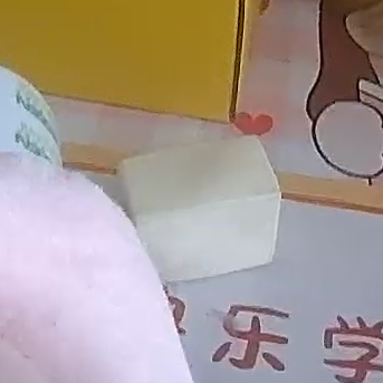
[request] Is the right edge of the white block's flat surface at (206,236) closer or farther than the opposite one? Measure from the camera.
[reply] farther
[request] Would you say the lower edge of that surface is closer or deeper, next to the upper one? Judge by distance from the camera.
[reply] deeper
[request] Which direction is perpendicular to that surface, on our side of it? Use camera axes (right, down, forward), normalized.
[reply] [0.28, 0.69, -0.67]
